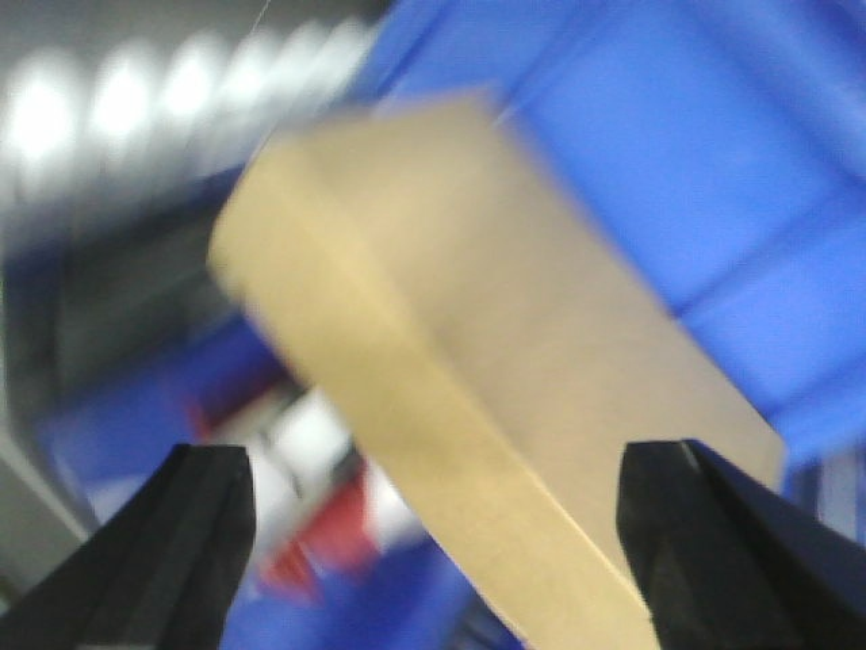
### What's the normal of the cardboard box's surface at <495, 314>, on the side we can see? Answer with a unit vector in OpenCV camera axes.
[0.51, -0.52, -0.68]

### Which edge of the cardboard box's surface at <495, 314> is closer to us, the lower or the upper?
lower

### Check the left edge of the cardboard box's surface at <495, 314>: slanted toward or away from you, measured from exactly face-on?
toward

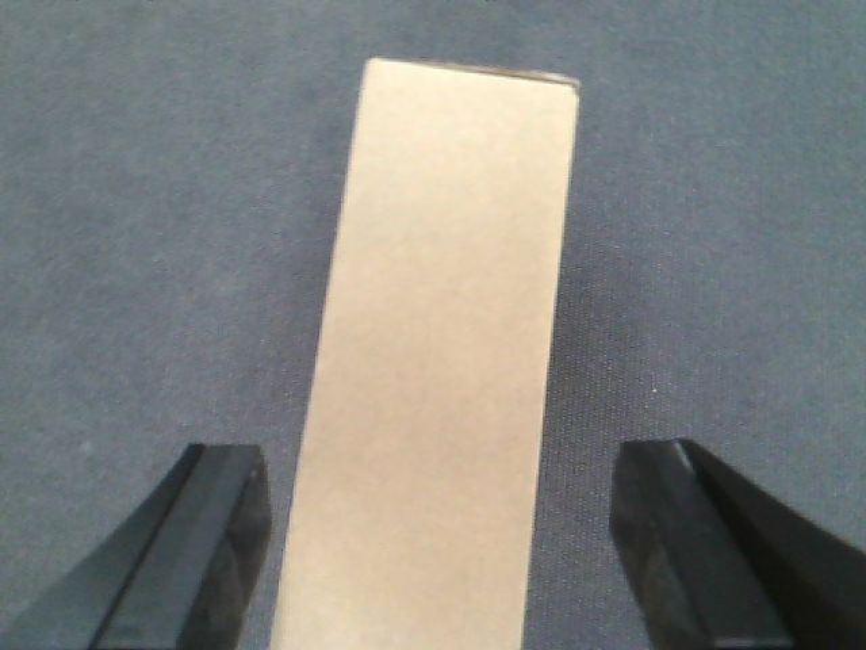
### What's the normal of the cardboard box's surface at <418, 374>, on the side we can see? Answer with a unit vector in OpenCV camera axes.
[-0.04, -0.13, -0.99]

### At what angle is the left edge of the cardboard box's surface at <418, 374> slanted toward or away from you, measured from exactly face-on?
3 deg away

